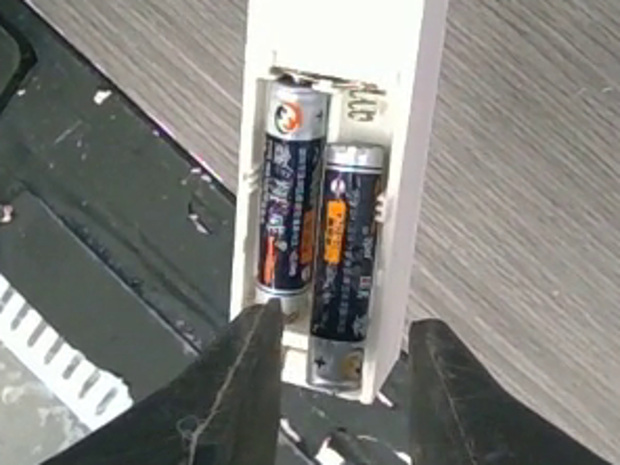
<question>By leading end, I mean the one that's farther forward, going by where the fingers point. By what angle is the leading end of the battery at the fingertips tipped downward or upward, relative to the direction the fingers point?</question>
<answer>61 deg upward.</answer>
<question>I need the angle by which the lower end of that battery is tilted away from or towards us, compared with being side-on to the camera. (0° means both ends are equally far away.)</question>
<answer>24 deg away from us.</answer>
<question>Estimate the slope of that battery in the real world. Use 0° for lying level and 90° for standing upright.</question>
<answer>10 deg.</answer>
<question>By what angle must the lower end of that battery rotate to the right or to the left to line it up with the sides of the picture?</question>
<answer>Turn it 5 deg to the right.</answer>
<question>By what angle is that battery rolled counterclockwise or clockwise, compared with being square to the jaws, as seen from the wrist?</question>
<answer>6 deg clockwise.</answer>
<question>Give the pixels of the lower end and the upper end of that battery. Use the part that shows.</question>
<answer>(332, 391) and (356, 143)</answer>
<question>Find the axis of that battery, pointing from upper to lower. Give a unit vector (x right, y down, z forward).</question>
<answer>(-0.07, 0.92, 0.38)</answer>
